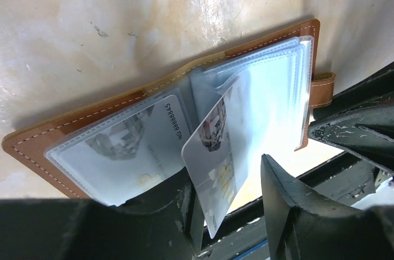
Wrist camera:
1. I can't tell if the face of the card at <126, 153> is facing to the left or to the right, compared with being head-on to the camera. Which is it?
right
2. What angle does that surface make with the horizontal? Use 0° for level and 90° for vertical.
6°
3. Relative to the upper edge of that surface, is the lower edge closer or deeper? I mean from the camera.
deeper
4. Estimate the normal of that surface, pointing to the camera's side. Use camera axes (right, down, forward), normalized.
(0.35, 0.49, -0.79)
